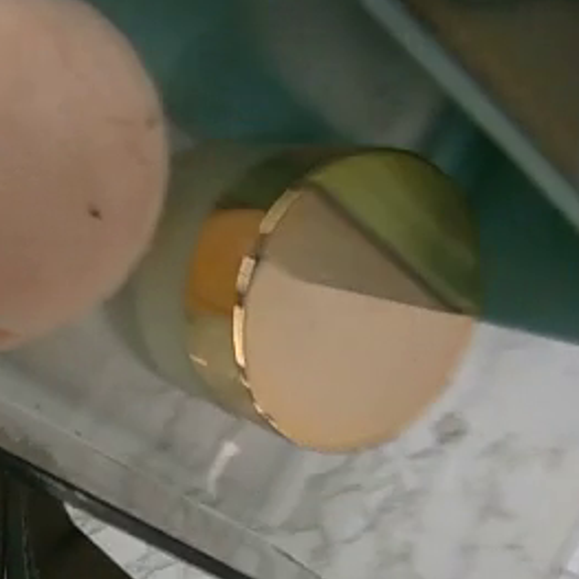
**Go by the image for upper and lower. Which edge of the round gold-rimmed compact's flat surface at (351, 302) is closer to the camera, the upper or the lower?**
the upper edge

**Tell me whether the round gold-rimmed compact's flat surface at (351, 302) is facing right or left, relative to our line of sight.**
right

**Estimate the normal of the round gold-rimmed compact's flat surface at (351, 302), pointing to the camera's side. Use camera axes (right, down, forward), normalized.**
x=0.58, y=0.17, z=-0.80

